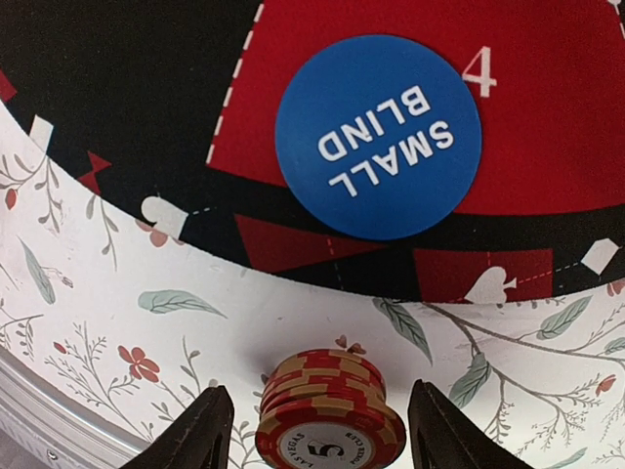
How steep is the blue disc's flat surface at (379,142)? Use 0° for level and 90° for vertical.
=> 2 degrees
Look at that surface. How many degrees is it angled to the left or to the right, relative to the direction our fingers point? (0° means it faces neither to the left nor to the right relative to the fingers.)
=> 7 degrees to the left
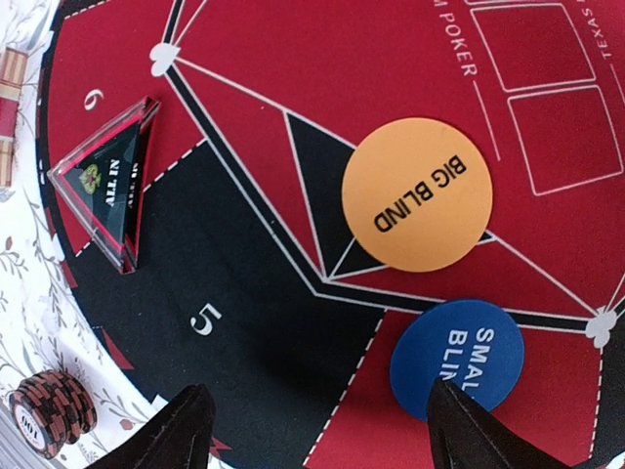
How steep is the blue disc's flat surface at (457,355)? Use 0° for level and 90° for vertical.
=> 0 degrees
